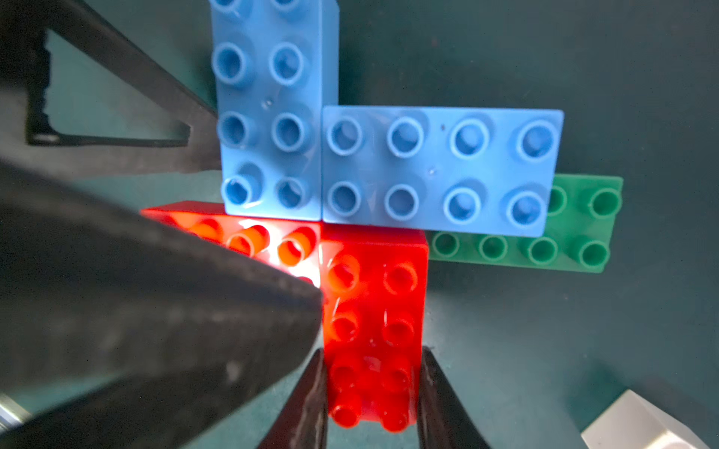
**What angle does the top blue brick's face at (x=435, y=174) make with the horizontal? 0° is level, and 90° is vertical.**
3°.

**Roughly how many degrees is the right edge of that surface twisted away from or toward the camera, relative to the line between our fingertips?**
Toward by 5°.

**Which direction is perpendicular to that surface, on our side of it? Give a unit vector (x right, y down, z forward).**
[-0.10, 0.17, -0.98]

